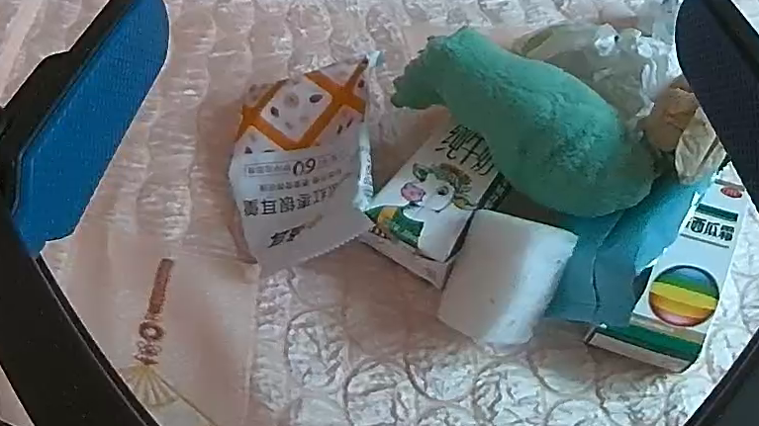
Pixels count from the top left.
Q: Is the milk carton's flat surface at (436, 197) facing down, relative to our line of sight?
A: no
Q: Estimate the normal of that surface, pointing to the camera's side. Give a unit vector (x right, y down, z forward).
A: x=-0.02, y=-0.45, z=-0.89
